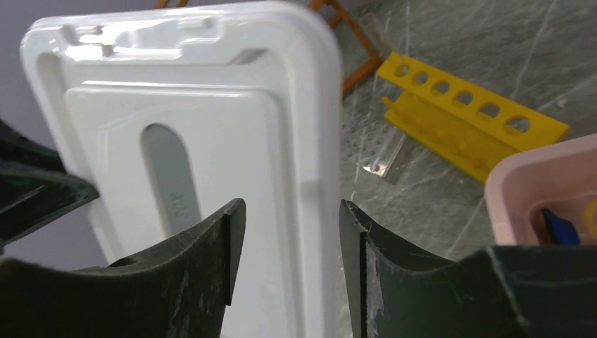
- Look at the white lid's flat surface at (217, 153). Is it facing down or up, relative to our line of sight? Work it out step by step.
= Normal (right, down, forward): x=-0.39, y=0.39, z=-0.83
Result: Down
